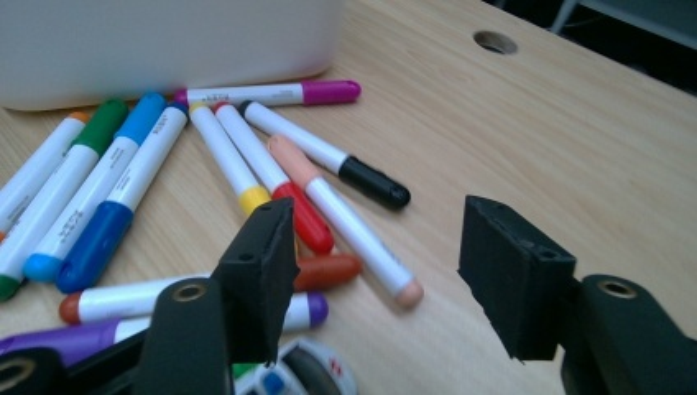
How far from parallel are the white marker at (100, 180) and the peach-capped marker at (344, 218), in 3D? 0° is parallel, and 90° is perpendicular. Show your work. Ends: lower (32, 279); upper (158, 94)
Axis, upper to lower (right, down, forward): (-0.08, 0.78, -0.62)
Other ends: upper (272, 137); lower (418, 302)
Other axis, lower to upper: (-0.62, -0.67, 0.41)
Result: 43 deg
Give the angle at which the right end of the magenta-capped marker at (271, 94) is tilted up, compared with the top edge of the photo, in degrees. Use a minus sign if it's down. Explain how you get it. Ends: right (360, 91); left (174, 96)
Result: 2
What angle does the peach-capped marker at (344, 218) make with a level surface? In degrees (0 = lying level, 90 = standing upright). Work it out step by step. Ends: upper (272, 137); lower (418, 302)
Axis, lower to upper (right, down, forward): (-0.62, -0.67, 0.41)
Up: (0.13, -0.61, -0.78)
Result: 1 deg
